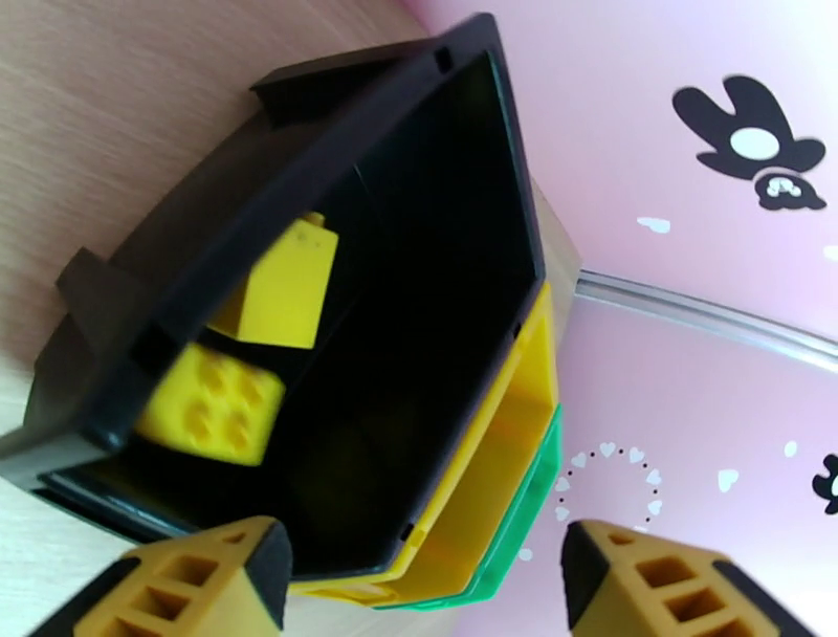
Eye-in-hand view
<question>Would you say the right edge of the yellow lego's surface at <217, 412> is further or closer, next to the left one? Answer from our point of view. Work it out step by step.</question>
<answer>Normal (right, down, forward): [0.80, 0.12, -0.59]
Result: Further.</answer>
